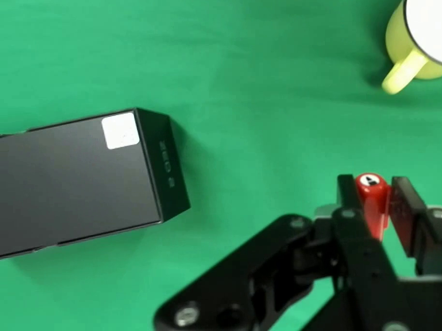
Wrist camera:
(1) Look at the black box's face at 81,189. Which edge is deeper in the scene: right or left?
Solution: Left.
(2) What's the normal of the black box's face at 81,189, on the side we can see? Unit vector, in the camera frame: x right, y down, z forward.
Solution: x=-0.22, y=0.05, z=-0.98
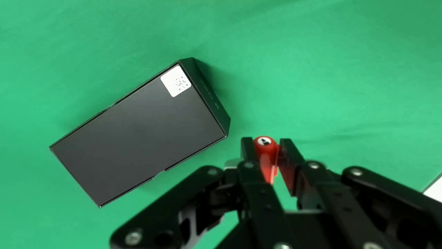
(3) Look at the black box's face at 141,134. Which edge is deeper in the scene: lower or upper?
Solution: Lower.
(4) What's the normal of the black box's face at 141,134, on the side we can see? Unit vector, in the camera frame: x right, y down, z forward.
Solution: x=-0.08, y=0.29, z=-0.95
